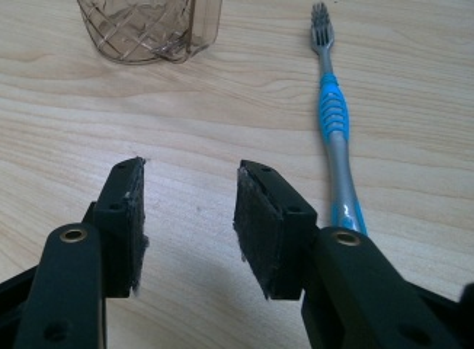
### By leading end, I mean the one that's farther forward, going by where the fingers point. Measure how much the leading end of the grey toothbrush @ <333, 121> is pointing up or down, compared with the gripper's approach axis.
Up by 40 degrees

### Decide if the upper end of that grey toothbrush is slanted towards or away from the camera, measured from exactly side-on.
Away

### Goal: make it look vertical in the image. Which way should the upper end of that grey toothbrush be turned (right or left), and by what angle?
Turn it right by 7 degrees

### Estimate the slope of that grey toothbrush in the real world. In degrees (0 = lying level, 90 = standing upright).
1 degree

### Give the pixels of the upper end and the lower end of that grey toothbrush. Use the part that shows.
<318, 3> and <347, 233>

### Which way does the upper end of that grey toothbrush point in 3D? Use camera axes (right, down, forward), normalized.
x=0.07, y=-0.83, z=0.55

